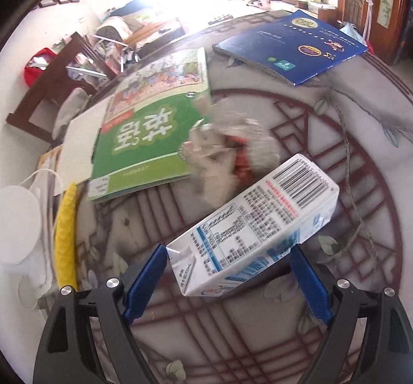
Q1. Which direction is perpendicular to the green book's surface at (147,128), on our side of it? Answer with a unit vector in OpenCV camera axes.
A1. [-0.29, -0.29, -0.91]

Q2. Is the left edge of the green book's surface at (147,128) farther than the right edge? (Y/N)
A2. Y

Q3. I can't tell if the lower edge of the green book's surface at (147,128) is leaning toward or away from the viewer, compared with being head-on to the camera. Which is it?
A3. toward

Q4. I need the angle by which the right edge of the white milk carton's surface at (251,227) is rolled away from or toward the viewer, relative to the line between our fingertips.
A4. toward by 21°

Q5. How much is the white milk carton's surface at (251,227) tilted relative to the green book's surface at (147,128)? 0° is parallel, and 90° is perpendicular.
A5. 15°

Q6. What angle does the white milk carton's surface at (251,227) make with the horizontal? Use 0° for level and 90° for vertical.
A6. 14°

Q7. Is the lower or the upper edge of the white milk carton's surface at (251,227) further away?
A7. upper

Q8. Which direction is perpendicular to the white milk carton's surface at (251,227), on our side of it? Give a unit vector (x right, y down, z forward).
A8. [-0.44, -0.45, -0.78]

